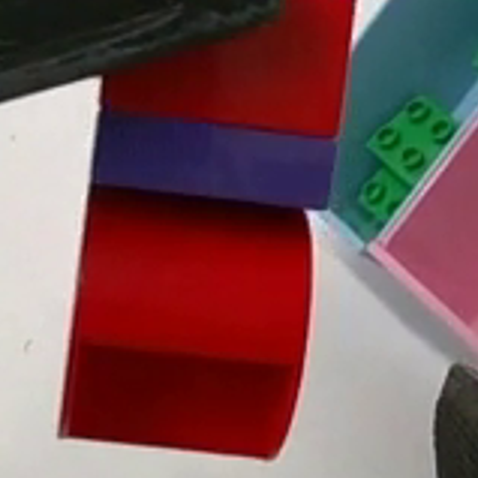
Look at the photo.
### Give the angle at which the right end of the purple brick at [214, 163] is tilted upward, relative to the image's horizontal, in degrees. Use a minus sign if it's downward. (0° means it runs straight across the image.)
-7

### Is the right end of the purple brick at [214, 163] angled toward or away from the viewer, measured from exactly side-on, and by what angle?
Away from the viewer by 4°

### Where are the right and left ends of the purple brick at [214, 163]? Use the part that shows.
[333, 177] and [94, 149]

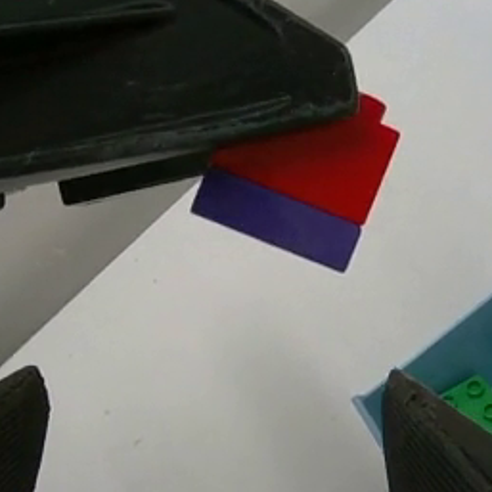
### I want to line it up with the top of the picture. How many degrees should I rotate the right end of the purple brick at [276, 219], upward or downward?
Turn it upward by 22°

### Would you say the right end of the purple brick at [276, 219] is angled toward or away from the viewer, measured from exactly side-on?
Away from the viewer

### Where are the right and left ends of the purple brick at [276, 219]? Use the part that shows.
[353, 250] and [199, 188]

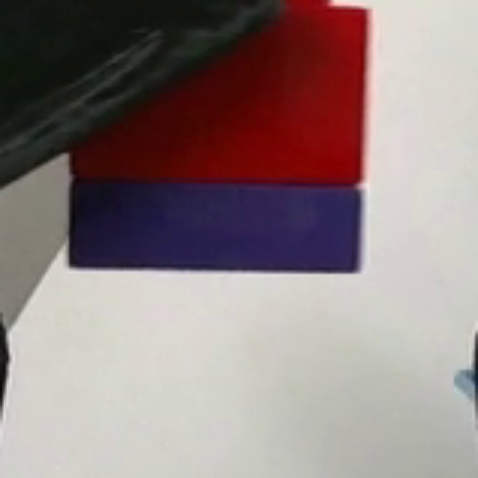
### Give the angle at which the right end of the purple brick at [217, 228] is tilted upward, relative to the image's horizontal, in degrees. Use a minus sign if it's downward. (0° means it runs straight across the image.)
-2

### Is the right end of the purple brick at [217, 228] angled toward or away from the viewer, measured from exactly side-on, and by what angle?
Away from the viewer by 6°

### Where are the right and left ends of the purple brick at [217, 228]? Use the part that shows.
[362, 232] and [70, 224]

